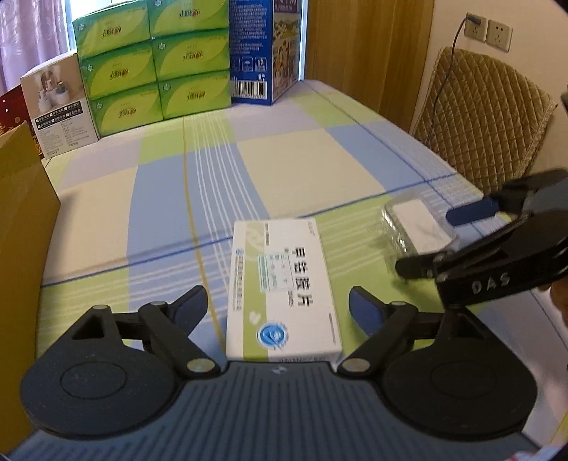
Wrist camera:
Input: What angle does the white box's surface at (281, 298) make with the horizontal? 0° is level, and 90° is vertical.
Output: 2 deg.
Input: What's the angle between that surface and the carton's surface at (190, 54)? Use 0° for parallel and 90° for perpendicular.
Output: 86 deg.
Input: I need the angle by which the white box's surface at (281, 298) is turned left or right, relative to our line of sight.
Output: Right by 1 deg.
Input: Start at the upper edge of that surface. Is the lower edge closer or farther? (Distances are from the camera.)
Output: Closer.
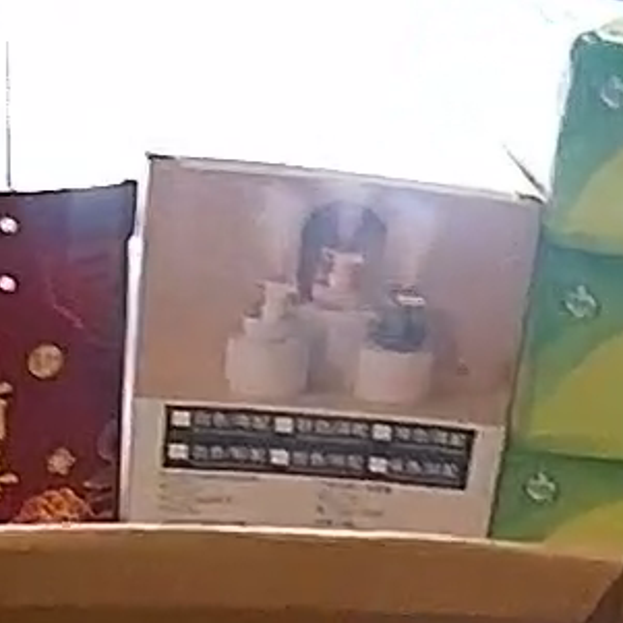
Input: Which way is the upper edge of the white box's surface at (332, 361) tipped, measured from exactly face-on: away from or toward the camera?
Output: Toward the camera.
